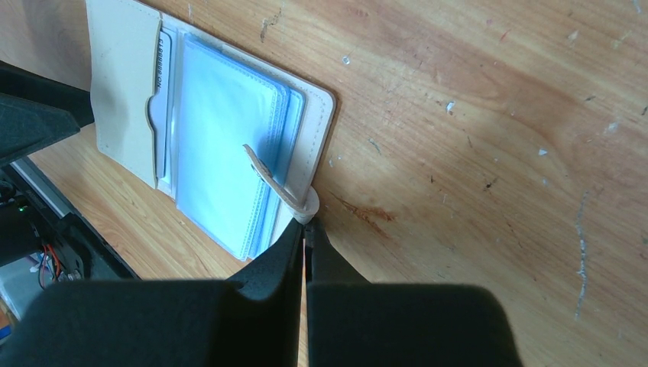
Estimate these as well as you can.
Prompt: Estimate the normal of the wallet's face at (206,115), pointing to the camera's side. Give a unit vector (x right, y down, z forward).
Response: [-0.53, 0.30, -0.79]

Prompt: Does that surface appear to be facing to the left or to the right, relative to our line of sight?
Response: left

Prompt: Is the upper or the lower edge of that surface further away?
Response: lower

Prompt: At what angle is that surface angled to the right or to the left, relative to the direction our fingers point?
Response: 36 degrees left

